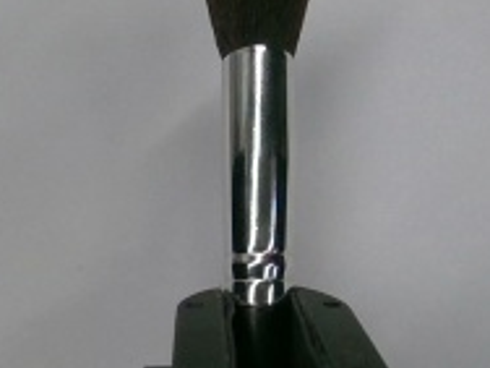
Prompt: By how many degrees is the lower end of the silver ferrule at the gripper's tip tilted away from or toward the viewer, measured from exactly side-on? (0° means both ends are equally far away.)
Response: Toward by 12°

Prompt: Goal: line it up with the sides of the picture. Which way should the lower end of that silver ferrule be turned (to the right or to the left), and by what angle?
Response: Turn it left by 1°

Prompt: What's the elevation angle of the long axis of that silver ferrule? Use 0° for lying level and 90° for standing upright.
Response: 11°

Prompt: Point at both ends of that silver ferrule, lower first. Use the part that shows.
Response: (260, 304) and (257, 45)

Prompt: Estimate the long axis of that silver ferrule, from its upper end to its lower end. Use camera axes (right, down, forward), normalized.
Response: (0.02, 0.98, -0.19)

